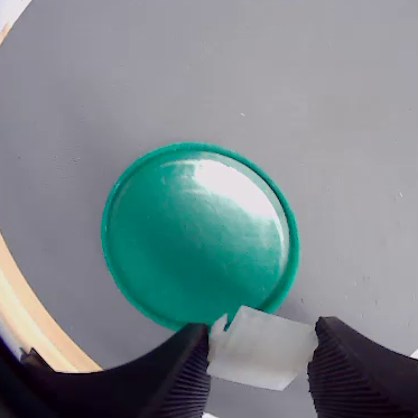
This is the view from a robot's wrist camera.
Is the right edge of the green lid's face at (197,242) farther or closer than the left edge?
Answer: Closer.
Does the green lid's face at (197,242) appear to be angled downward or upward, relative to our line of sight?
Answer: Down.
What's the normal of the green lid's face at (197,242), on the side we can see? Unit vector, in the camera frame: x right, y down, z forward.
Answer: x=-0.14, y=0.08, z=-0.99
